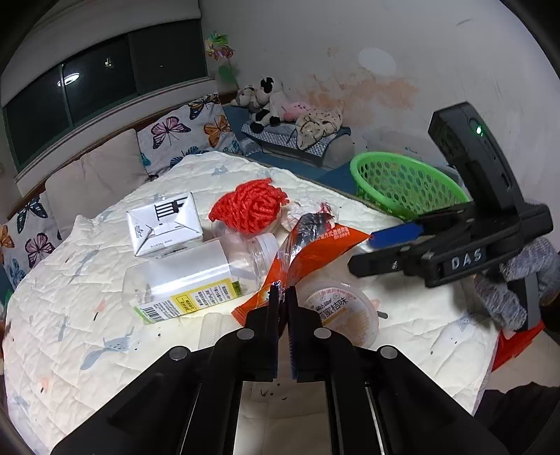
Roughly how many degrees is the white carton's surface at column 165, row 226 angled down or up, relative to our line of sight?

9 degrees up

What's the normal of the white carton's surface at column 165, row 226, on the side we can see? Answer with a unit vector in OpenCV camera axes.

(0.36, -0.16, -0.92)

